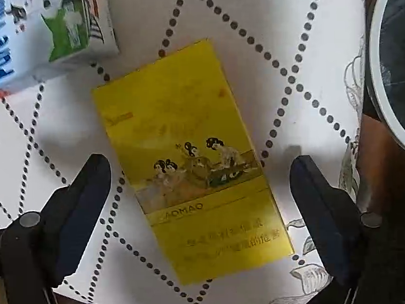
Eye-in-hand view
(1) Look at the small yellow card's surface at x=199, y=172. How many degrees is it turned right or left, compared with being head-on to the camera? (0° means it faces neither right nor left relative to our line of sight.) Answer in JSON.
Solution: {"direction": "left", "degrees": 7}
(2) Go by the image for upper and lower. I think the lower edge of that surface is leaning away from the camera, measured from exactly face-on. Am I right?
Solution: yes
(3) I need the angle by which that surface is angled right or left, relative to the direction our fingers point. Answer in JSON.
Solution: {"direction": "left", "degrees": 8}
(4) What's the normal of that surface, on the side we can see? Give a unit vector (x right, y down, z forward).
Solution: (-0.11, 0.25, -0.96)
